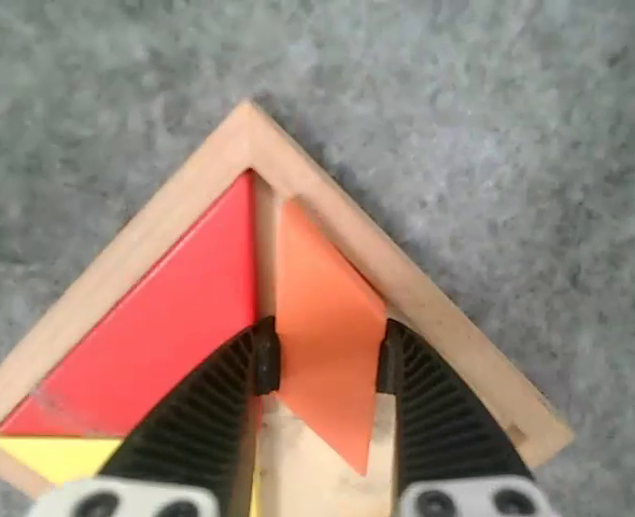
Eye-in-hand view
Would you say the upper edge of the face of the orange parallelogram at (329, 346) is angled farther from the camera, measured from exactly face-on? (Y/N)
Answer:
N
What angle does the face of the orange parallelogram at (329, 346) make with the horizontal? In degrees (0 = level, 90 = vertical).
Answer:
8°
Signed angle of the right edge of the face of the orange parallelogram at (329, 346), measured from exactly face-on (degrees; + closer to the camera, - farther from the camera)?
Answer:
6
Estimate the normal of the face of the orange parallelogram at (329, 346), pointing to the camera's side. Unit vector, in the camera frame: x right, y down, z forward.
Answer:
[-0.12, 0.39, -0.91]
